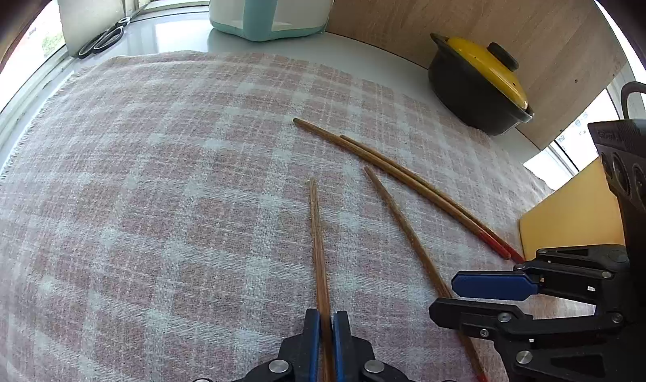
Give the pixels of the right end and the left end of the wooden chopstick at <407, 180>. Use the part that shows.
<510, 257> and <293, 119>
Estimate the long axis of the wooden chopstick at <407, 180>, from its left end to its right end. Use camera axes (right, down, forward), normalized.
(0.88, 0.47, -0.04)
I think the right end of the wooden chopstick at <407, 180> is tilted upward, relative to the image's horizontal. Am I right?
no
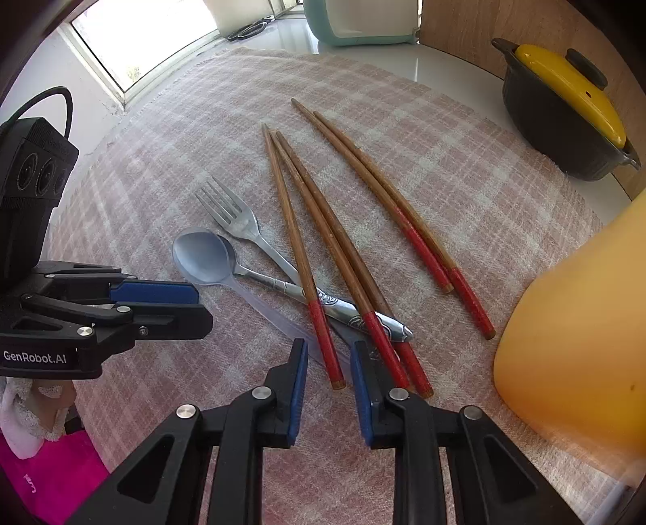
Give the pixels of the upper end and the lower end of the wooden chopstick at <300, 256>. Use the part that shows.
<264, 123> and <340, 389>
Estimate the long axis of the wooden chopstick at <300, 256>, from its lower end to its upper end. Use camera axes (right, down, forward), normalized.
(-0.28, -0.87, 0.41)
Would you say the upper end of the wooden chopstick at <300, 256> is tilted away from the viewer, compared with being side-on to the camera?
yes
